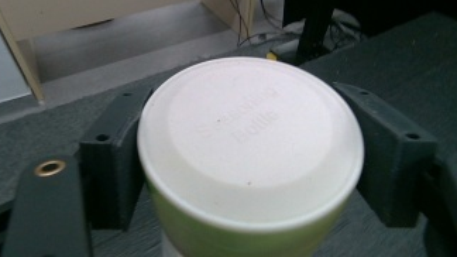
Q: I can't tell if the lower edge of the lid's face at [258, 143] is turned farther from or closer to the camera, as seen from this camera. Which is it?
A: Closer.
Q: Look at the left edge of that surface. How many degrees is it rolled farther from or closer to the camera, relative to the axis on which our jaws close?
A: 0°.
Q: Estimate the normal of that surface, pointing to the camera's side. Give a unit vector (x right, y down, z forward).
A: [0.05, -0.60, -0.80]
